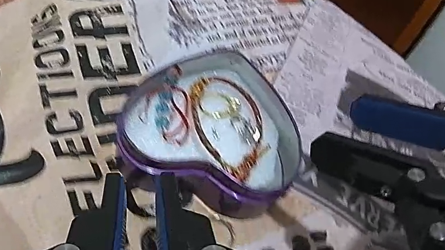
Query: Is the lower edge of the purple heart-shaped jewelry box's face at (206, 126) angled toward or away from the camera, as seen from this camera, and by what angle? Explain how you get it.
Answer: Normal (right, down, forward): (0.34, -0.61, -0.71)
Result: 40 degrees toward the camera
